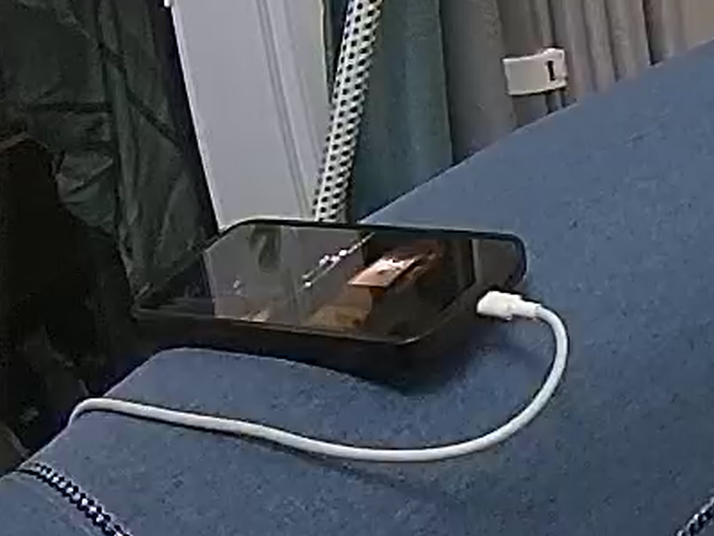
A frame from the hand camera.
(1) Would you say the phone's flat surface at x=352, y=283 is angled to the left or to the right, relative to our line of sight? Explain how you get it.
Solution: Normal (right, down, forward): x=-0.24, y=-0.89, z=-0.39
Result: to the left
